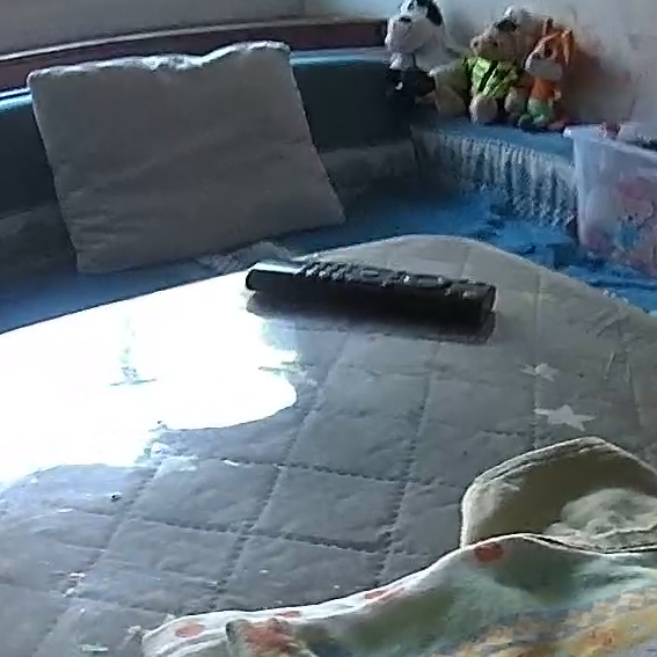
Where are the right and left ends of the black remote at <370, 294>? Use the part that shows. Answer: <494, 314> and <245, 278>
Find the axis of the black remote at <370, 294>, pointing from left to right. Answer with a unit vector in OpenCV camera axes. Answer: (0.92, 0.14, -0.36)
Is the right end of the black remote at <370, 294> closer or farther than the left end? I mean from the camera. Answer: Closer
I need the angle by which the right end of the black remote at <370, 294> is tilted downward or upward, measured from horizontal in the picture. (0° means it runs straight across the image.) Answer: 8 degrees downward
